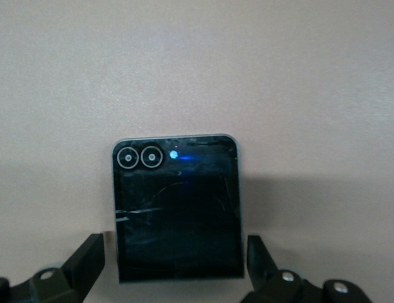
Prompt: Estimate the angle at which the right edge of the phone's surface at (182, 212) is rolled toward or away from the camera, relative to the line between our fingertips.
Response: 1 degree toward

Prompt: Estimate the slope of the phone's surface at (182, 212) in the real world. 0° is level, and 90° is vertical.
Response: 1 degree

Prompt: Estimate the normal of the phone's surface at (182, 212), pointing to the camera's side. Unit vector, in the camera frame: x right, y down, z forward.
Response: (0.00, 0.01, -1.00)

